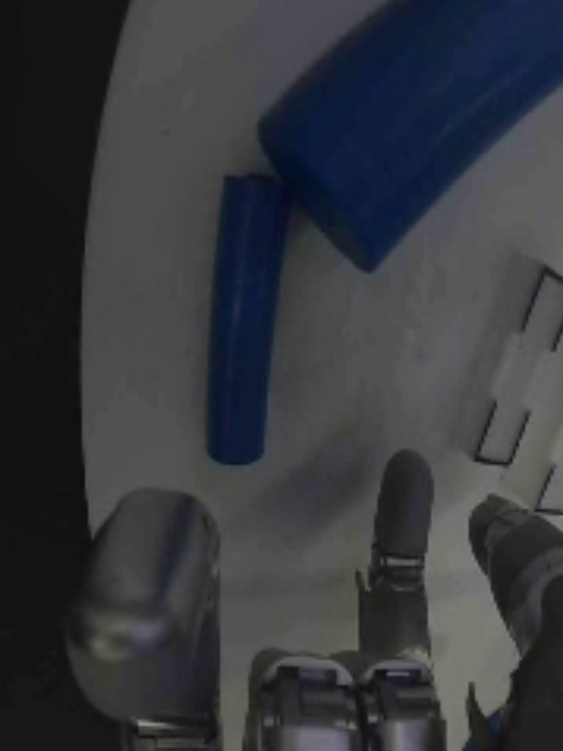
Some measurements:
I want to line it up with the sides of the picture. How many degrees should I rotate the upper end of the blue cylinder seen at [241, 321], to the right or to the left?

Turn it 5° to the left

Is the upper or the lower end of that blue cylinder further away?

The lower end

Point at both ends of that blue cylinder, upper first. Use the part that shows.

[258, 176] and [234, 463]

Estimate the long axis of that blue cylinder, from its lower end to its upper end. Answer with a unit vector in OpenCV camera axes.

x=0.10, y=-0.95, z=-0.29

